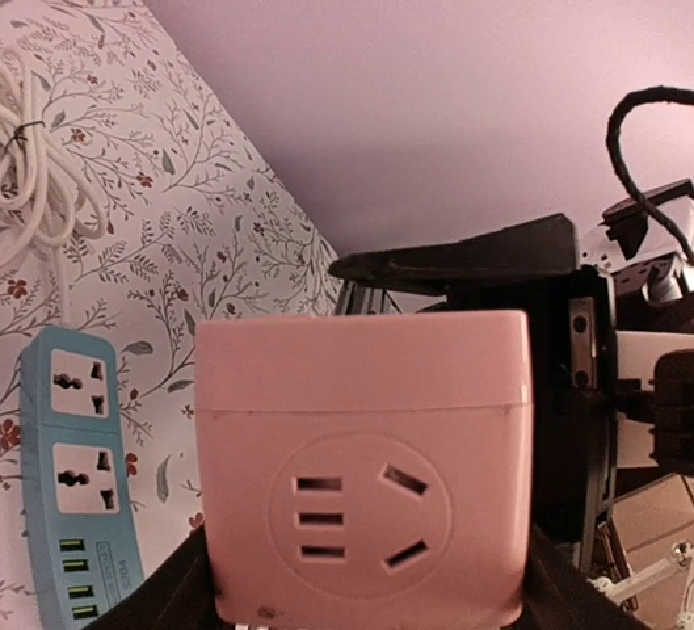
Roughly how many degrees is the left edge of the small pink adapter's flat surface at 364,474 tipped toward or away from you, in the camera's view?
2 degrees away from me

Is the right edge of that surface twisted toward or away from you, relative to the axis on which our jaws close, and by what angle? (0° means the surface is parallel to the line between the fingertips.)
1 degree toward me

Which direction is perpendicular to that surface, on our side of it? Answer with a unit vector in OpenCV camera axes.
(-0.07, -0.07, -1.00)

